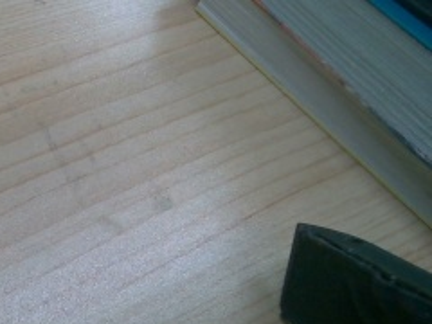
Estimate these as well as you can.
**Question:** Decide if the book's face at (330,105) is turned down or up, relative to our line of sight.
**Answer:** down

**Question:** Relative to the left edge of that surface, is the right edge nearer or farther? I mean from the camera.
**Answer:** nearer

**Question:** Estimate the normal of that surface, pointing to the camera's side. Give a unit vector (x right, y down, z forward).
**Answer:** (-0.76, 0.44, -0.49)

